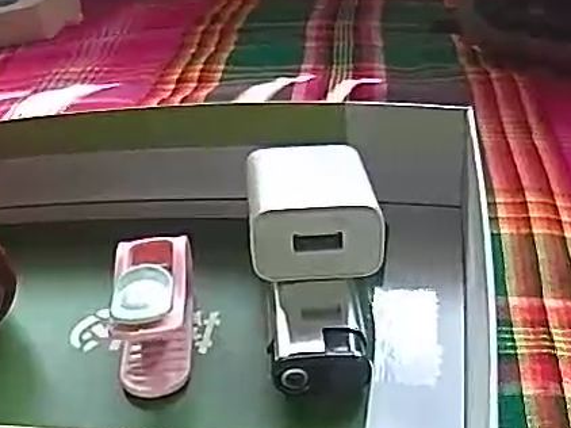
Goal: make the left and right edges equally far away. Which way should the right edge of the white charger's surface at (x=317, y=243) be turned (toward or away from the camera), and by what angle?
Turn it toward the camera by 7°
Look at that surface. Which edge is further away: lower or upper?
The lower edge
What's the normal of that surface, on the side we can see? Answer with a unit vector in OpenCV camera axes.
x=0.08, y=0.40, z=-0.91
